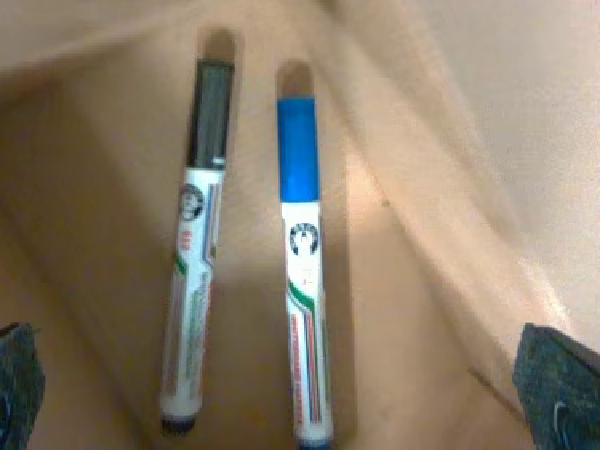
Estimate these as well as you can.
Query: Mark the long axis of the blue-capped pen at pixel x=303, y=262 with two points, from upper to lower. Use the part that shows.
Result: x=294, y=96 and x=314, y=449
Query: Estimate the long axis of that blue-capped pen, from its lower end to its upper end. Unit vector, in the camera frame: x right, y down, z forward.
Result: [-0.05, -0.98, -0.18]
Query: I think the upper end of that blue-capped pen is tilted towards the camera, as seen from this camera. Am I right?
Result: yes
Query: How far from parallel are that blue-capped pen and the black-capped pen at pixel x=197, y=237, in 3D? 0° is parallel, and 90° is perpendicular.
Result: 10°
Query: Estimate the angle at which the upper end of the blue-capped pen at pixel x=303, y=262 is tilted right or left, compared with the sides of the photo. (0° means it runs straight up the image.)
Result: 3° left
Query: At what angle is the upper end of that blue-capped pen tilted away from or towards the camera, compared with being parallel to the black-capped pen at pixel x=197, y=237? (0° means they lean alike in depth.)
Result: 1° towards the camera
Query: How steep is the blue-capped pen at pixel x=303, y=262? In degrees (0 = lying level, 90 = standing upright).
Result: 2°
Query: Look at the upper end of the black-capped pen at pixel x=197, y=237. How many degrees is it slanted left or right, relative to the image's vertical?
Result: 7° right
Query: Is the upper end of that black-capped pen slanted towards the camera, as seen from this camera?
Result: yes
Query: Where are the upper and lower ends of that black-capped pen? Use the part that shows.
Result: x=218, y=61 and x=175, y=433
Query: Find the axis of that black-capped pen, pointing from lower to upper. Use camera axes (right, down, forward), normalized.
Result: [0.12, -0.98, -0.16]
